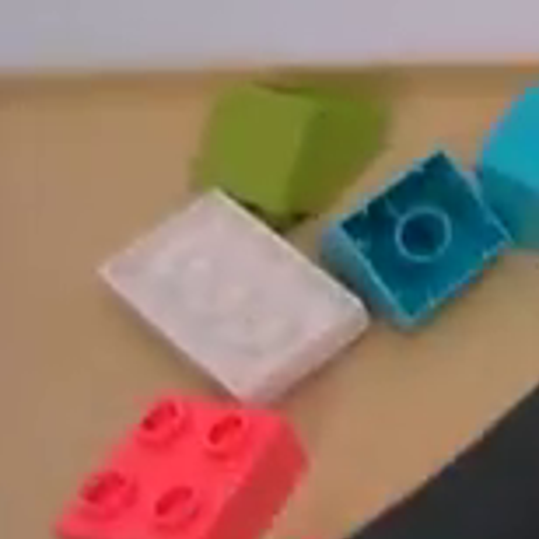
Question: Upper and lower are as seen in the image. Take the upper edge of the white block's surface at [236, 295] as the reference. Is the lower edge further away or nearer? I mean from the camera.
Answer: Nearer

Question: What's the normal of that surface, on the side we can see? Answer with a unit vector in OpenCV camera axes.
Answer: (-0.30, -0.64, -0.70)

